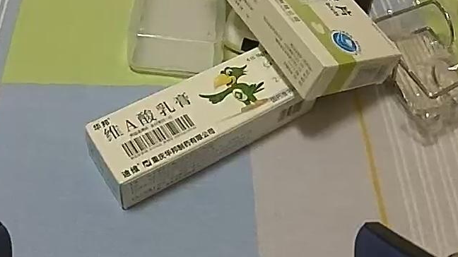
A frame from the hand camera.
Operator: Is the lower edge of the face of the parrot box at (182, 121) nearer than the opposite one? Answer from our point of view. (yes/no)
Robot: yes
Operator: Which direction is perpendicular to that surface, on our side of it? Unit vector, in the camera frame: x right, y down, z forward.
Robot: [0.12, -0.55, -0.83]
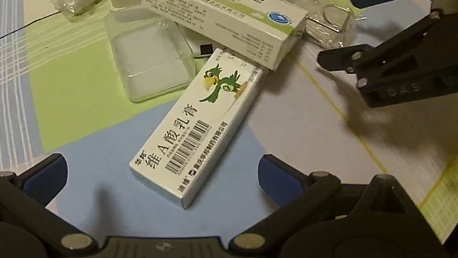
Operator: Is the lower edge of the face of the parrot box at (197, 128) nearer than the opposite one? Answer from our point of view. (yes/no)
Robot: yes
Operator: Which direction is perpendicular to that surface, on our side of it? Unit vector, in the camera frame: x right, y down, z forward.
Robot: [0.08, -0.46, -0.88]
